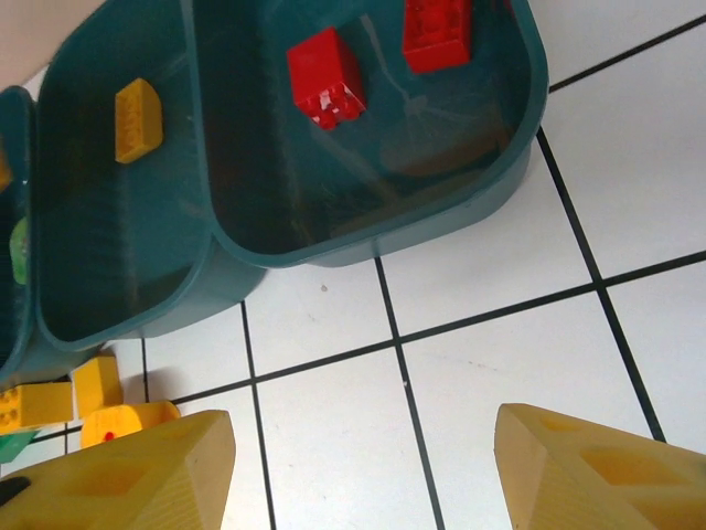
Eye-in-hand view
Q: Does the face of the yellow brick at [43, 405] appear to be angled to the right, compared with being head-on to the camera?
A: Yes
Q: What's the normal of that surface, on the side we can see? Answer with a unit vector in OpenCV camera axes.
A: [0.84, -0.30, -0.44]
